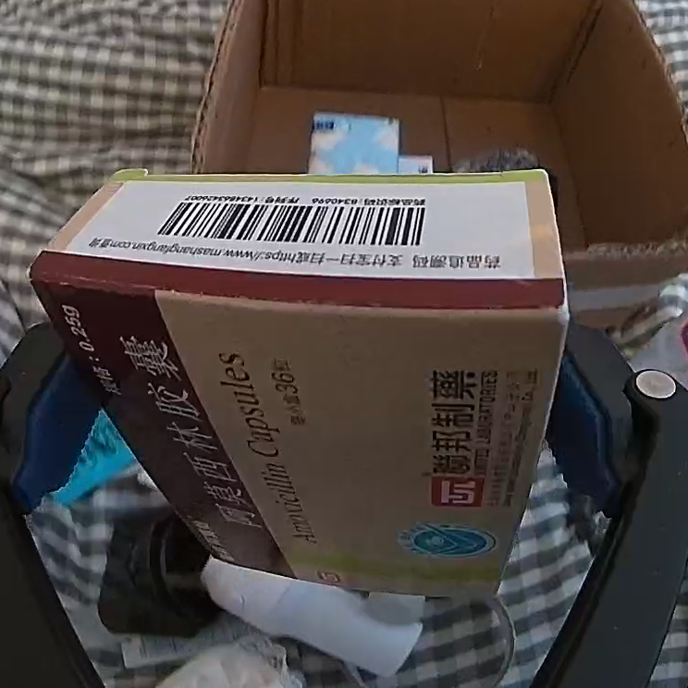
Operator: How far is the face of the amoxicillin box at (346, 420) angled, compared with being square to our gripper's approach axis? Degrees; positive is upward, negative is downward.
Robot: -10
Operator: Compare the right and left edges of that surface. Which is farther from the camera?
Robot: left
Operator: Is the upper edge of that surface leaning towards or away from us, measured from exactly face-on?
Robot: towards
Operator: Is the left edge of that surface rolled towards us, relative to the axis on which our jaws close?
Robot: no
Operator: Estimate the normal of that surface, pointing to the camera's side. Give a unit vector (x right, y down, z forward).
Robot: [-0.18, 0.73, -0.66]
